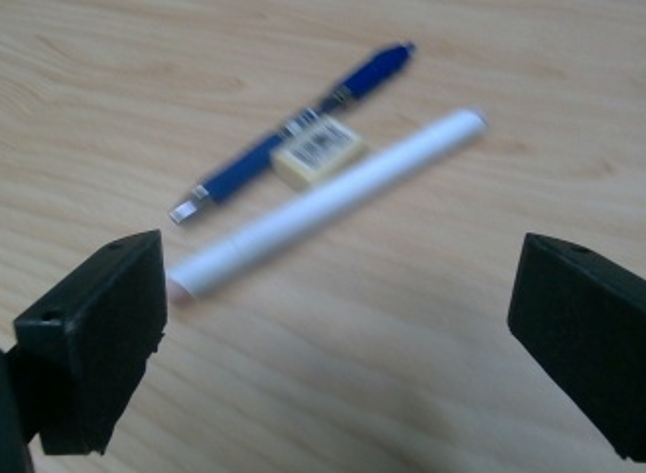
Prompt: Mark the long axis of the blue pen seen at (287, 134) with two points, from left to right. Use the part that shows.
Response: (172, 219) and (411, 42)

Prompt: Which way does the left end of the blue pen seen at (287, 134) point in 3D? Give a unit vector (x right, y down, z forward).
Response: [-0.67, 0.61, -0.42]

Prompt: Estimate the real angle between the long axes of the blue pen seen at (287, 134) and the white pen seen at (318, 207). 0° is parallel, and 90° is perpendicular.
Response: 11°

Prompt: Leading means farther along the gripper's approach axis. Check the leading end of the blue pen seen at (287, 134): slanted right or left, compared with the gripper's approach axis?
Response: right

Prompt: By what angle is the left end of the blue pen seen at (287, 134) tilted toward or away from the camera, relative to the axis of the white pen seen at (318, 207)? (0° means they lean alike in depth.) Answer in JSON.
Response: {"direction": "toward", "degrees": 7}

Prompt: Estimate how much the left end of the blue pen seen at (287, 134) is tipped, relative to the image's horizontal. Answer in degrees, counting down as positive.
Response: 36

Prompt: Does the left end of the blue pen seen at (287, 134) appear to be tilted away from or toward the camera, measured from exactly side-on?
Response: toward

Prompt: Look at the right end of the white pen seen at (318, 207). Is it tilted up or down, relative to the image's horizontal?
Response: up

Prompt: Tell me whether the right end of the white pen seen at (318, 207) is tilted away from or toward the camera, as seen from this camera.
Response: away

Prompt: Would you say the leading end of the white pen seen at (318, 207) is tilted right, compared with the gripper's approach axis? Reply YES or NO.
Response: YES

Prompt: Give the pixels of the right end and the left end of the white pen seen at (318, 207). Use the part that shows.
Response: (482, 114) and (165, 294)

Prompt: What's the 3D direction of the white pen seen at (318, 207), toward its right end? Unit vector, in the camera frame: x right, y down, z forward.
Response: [0.80, -0.48, 0.35]

